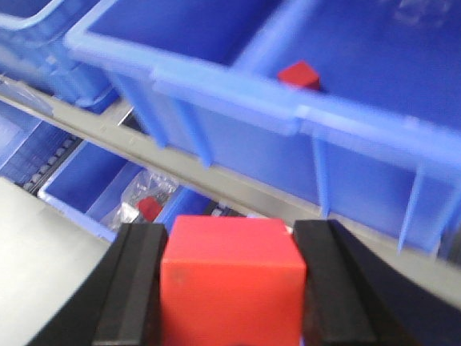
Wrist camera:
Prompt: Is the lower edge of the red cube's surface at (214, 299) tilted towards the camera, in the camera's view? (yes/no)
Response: no

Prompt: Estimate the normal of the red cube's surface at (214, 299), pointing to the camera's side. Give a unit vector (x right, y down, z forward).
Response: [0.12, 0.34, -0.93]

